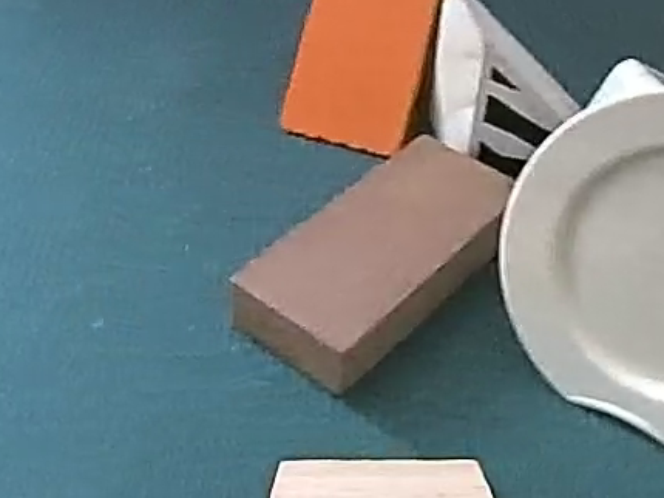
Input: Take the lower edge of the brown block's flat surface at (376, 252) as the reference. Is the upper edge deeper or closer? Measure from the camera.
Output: Deeper.
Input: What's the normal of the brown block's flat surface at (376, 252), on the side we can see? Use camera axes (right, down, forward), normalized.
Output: [0.05, -0.69, -0.73]
